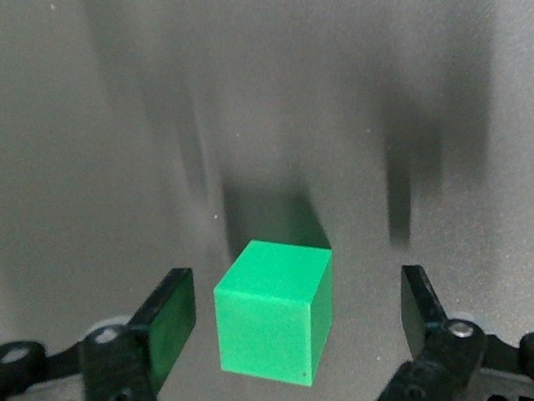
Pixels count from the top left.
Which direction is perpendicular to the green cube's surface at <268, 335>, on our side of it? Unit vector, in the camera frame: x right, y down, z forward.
(-0.34, 0.33, -0.88)
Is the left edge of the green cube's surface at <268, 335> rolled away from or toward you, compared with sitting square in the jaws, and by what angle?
away by 12 degrees
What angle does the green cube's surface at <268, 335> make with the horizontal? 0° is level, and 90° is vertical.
4 degrees
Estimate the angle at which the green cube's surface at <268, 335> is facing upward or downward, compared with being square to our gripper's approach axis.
down by 6 degrees
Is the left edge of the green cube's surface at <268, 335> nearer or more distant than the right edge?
more distant
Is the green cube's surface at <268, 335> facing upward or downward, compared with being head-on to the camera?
down
